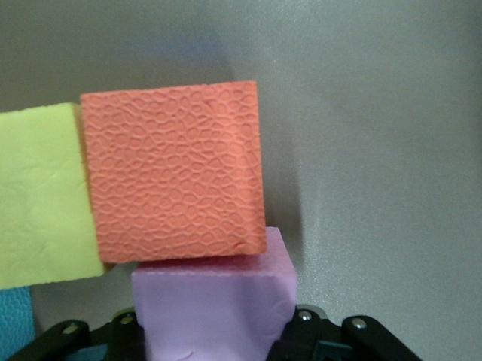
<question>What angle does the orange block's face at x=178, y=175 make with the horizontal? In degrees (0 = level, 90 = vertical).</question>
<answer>3°</answer>
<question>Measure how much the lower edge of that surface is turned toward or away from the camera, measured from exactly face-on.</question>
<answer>away by 4°</answer>
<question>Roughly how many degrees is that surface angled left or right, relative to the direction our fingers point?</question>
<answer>left by 4°</answer>
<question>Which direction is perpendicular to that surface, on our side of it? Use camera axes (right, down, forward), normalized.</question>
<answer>x=-0.06, y=0.08, z=-0.99</answer>
